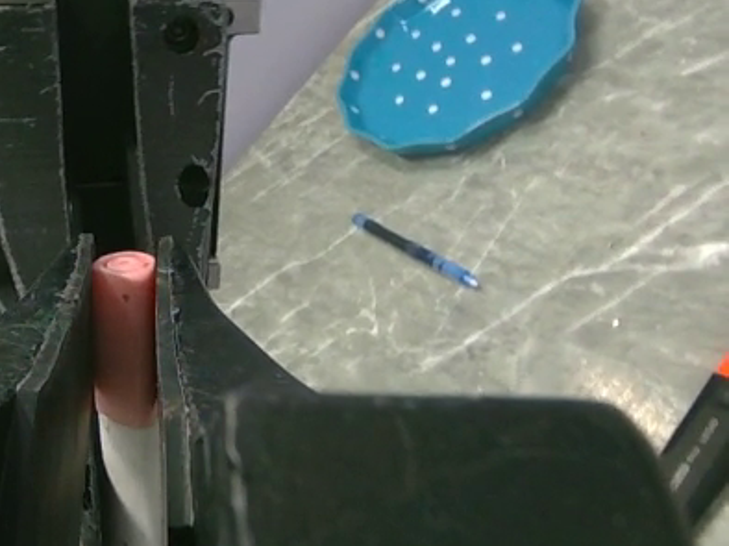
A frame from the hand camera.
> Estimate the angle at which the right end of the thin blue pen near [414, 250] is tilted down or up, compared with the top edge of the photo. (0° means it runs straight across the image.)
29 degrees down
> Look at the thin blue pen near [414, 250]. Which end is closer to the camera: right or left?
the right end
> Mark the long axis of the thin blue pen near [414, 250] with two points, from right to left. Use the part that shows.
[479, 285] and [352, 217]
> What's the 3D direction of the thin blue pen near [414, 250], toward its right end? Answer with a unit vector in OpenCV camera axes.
(0.60, 0.39, -0.70)
